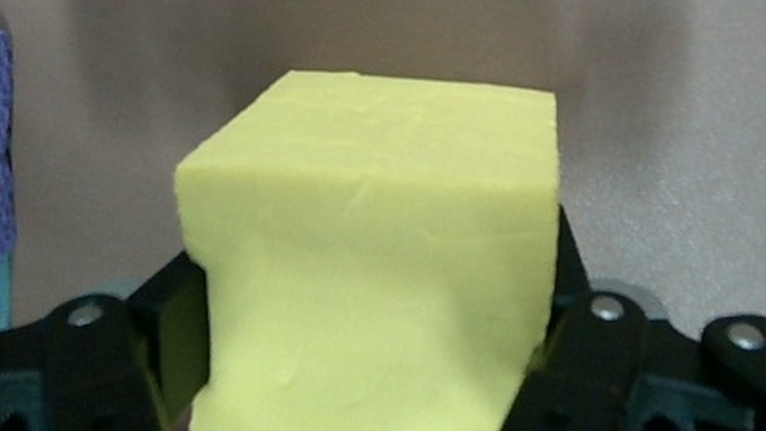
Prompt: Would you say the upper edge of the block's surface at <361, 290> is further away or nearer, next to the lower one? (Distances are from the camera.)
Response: Nearer.

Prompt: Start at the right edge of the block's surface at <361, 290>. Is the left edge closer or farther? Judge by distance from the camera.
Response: Farther.

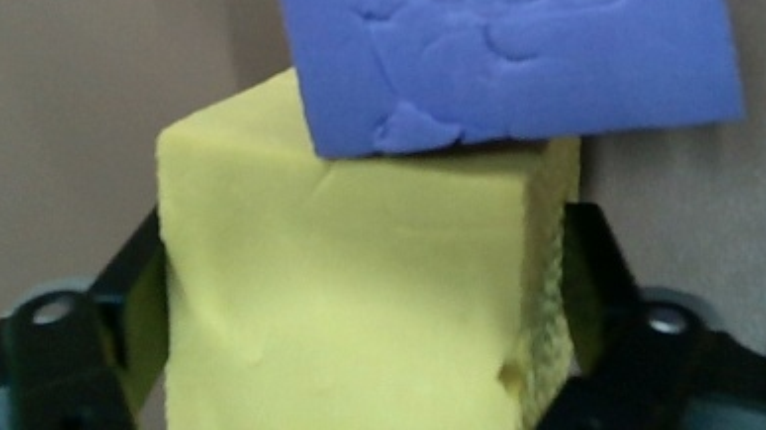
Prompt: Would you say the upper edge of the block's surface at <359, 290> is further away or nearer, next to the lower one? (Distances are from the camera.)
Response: Nearer.

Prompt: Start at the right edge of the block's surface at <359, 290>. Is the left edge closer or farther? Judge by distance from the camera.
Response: Farther.

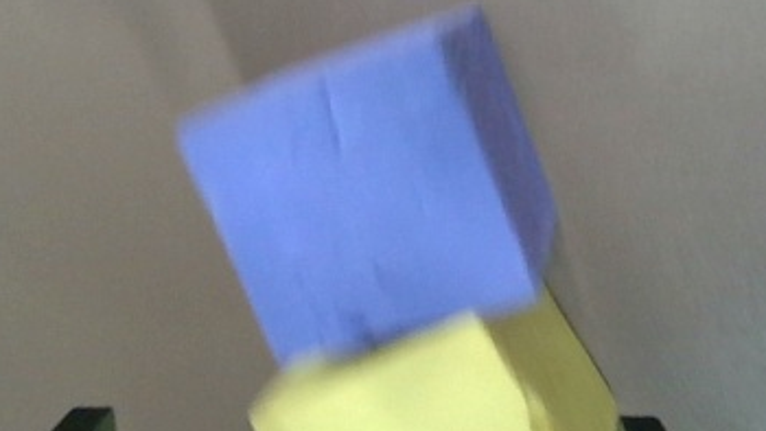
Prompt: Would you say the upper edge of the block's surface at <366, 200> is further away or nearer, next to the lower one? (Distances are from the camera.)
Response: Nearer.

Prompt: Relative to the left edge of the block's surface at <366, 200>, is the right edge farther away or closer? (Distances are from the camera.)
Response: Closer.

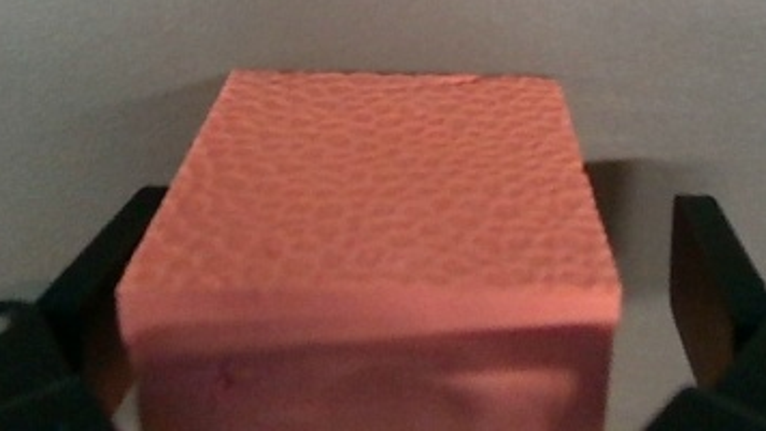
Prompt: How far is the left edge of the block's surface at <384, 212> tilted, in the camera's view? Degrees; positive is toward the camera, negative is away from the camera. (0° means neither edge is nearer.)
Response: -1

